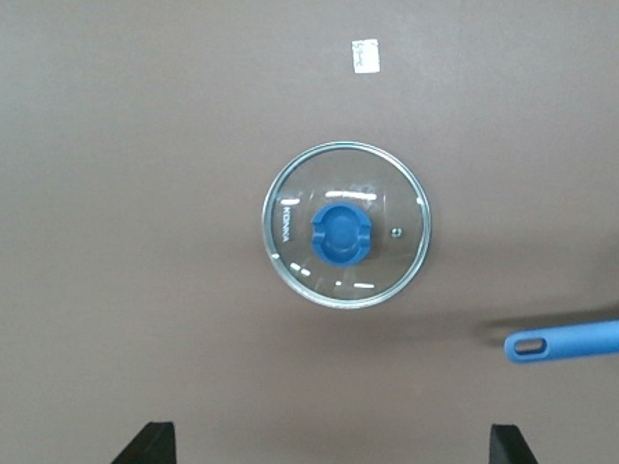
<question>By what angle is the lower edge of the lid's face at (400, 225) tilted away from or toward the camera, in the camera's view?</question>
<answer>9° away from the camera</answer>
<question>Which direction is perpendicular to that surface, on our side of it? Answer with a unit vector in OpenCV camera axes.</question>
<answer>[-0.18, 0.18, -0.97]</answer>
